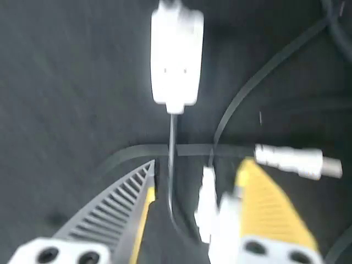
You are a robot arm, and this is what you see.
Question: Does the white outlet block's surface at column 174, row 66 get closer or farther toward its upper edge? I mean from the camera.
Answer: Closer.

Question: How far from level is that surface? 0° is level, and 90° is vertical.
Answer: 8 degrees.

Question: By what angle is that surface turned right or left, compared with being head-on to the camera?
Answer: 1 degree right.

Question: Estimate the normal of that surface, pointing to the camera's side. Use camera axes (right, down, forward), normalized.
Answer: x=0.02, y=0.50, z=-0.87

